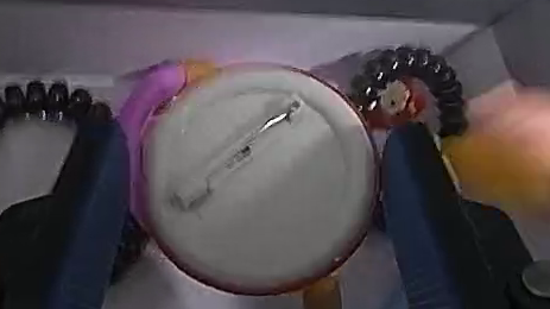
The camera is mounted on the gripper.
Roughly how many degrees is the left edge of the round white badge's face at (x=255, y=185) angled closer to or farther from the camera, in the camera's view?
farther from the camera by 7 deg
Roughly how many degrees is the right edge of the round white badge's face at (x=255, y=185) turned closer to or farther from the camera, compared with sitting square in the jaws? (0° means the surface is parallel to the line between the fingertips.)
closer to the camera by 8 deg
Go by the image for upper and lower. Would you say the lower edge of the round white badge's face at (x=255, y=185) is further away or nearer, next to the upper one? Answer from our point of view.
nearer
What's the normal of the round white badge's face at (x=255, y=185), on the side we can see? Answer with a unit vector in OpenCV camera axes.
(-0.09, -0.26, -0.96)
